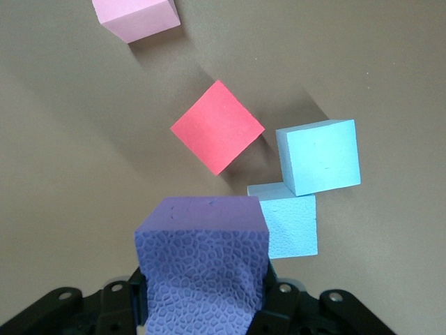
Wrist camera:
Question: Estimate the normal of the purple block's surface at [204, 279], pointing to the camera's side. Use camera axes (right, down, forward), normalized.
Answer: (-0.04, 0.12, -0.99)

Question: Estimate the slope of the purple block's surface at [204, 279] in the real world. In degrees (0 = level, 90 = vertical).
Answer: 3 deg

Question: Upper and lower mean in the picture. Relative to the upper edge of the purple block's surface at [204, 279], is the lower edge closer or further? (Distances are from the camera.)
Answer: Further

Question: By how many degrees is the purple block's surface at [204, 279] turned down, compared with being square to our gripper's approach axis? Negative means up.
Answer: 3

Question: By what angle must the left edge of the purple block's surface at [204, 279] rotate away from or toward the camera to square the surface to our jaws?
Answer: Turn it 2 deg toward the camera

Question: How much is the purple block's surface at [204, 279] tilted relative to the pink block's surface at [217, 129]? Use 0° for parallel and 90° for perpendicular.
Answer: 3 deg

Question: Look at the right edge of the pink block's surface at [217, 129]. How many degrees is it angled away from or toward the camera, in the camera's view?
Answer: 2 deg toward

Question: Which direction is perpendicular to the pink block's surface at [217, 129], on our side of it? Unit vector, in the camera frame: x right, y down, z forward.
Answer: (-0.02, 0.17, -0.99)

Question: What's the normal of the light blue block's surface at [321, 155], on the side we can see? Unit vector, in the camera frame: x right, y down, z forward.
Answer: (-0.03, 0.17, -0.99)

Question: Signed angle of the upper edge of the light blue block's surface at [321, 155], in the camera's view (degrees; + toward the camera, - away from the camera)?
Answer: 7

